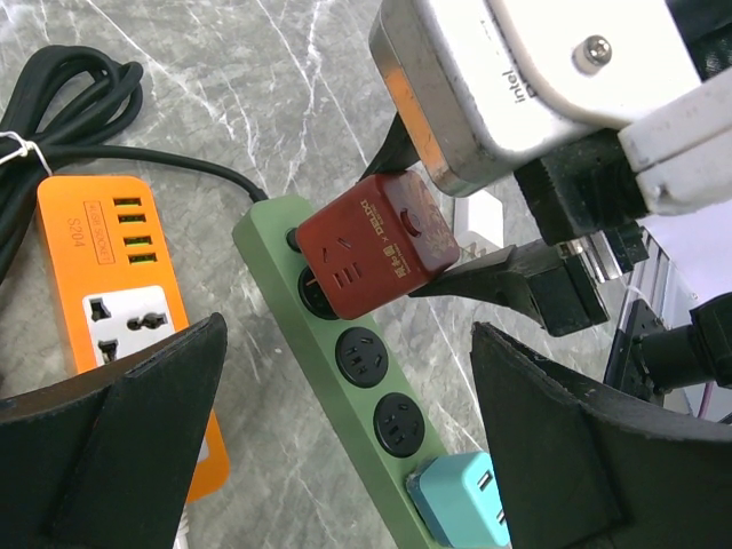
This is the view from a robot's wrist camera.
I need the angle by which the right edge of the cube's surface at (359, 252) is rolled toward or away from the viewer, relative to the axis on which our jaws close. toward the viewer by 28°
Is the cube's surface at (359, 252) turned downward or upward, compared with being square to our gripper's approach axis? upward
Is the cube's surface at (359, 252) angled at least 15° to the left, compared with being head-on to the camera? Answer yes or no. yes
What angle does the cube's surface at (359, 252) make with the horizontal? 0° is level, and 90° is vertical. 75°
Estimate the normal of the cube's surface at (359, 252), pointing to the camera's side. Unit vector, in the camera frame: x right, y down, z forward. [-0.48, 0.24, -0.85]
